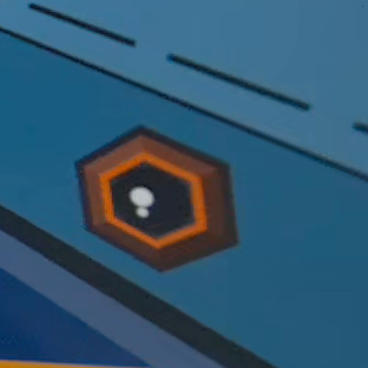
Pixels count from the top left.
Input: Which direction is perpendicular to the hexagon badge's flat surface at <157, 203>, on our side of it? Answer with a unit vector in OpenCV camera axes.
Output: (-0.52, 0.33, -0.78)
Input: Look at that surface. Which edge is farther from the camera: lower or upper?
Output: lower
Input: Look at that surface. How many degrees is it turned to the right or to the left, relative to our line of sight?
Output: left by 35°
